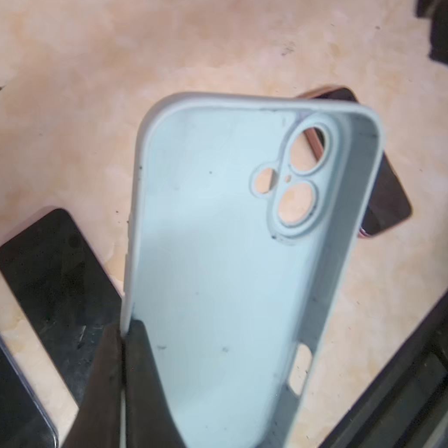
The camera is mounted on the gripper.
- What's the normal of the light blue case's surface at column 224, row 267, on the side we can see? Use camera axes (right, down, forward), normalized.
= x=0.51, y=0.39, z=-0.77
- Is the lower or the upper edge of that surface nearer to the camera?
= The upper edge.
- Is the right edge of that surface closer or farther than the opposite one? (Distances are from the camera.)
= Farther.
